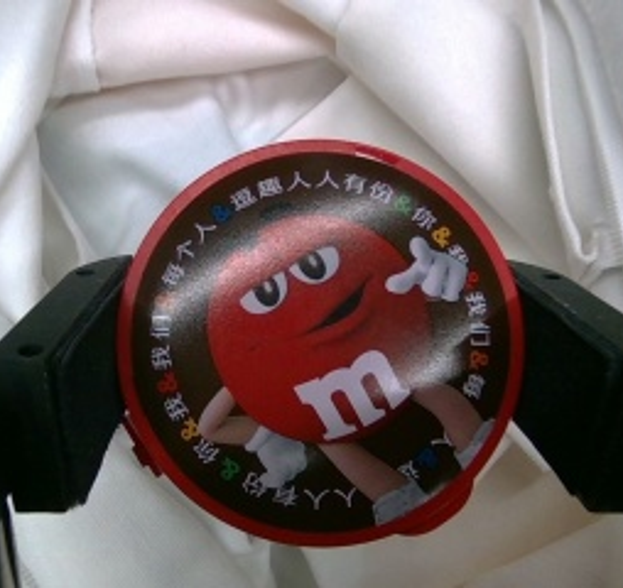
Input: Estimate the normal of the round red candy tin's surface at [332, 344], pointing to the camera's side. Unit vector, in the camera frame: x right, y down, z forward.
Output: [0.07, -0.10, -0.99]
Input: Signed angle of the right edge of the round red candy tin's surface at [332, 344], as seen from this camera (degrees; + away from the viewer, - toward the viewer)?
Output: 6
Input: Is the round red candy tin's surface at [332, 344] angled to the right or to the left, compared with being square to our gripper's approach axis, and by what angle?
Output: right by 1°
